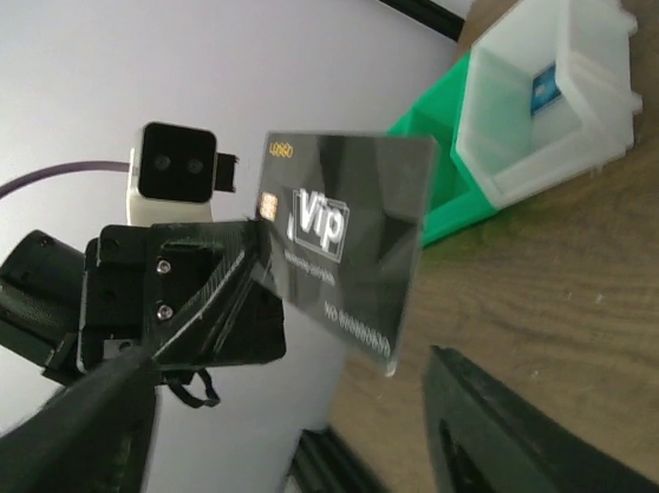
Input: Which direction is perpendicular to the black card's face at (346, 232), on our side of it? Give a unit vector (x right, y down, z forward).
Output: x=-0.83, y=-0.07, z=-0.56
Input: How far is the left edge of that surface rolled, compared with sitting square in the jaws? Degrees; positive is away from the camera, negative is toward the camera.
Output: 60
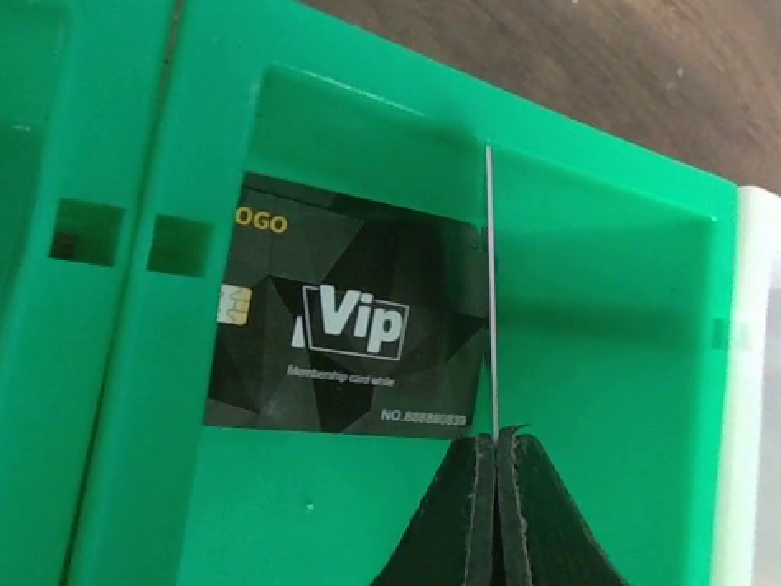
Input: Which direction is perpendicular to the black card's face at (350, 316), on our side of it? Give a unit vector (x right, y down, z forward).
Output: x=0.46, y=0.03, z=-0.89
